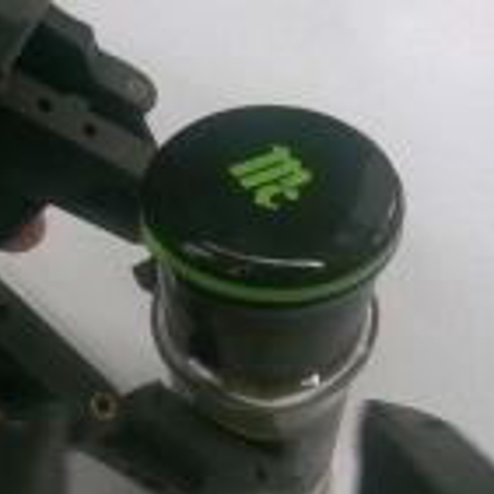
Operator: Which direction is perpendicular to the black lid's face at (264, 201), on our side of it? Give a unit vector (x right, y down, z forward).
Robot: [0.04, -0.68, -0.73]
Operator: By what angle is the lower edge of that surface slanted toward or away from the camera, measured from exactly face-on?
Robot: Toward by 46°
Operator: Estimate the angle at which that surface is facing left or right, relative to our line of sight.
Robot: Right by 4°
